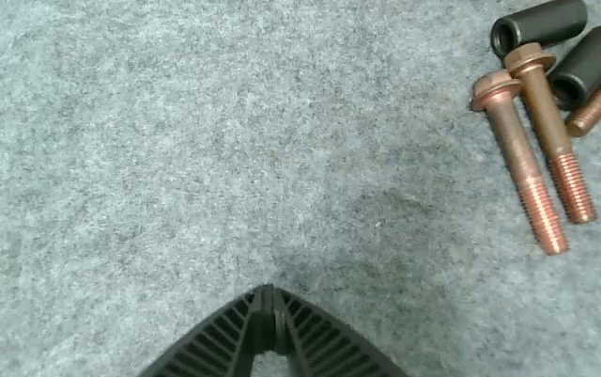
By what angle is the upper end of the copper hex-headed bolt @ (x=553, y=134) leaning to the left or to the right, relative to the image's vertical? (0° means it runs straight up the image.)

19 deg to the left

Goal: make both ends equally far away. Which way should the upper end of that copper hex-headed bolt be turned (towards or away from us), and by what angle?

turn it 13 deg towards us

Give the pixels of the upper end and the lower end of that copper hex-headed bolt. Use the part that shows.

(x=521, y=46) and (x=583, y=222)

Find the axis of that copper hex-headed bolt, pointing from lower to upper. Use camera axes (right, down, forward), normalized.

(-0.22, -0.94, 0.26)

